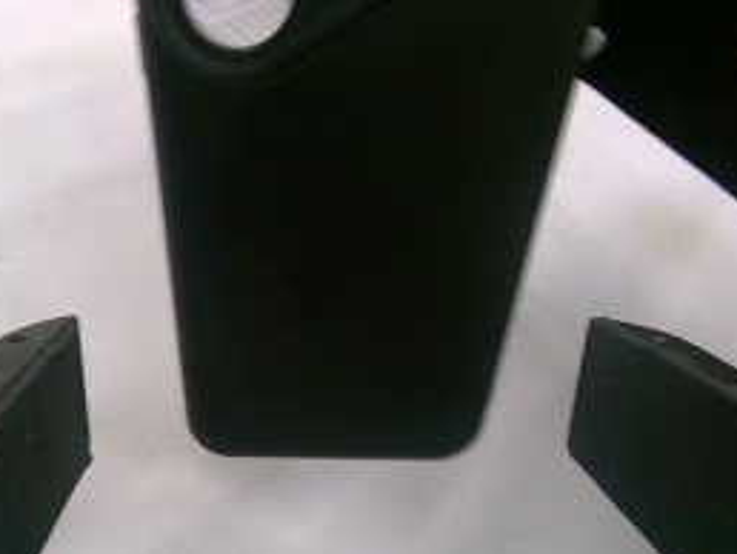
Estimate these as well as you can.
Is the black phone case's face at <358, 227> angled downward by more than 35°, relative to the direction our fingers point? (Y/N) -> N
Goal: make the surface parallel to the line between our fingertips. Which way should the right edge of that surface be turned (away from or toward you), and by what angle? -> turn it away from me by 1°
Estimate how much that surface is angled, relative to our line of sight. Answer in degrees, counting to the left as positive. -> -6
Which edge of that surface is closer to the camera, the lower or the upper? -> upper
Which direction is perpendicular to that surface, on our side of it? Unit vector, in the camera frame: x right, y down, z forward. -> x=0.11, y=0.52, z=-0.85
